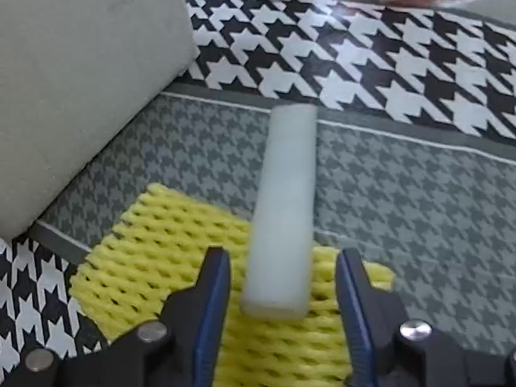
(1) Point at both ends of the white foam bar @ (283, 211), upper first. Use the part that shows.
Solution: (293, 102) and (274, 320)
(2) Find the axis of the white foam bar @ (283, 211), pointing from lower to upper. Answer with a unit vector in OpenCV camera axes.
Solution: x=0.12, y=-0.73, z=0.67
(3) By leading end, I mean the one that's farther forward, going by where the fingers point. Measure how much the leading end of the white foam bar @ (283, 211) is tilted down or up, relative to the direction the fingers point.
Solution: 27° up
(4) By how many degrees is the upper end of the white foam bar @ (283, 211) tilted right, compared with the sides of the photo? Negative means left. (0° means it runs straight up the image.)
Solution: 5
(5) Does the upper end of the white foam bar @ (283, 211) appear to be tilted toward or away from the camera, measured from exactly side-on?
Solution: Away
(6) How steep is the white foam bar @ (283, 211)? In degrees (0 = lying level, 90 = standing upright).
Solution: 9°
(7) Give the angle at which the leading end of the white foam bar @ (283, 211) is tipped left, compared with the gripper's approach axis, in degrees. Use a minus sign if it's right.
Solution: -5
